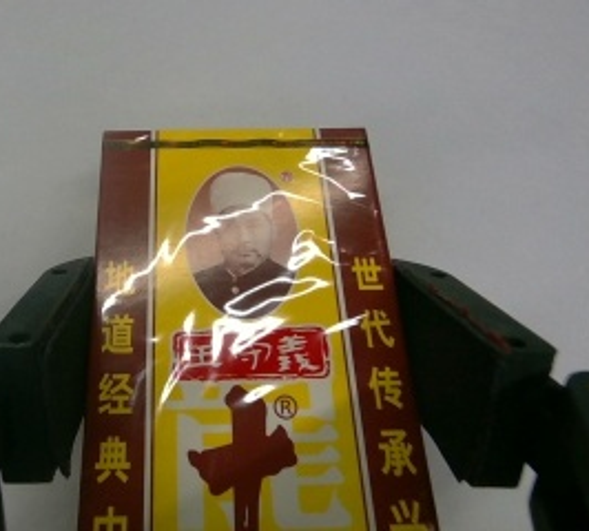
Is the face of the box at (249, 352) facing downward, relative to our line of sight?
no

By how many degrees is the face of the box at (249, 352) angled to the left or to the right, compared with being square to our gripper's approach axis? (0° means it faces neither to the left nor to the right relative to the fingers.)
0°

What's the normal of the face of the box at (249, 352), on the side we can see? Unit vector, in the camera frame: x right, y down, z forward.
[0.18, -0.41, -0.89]

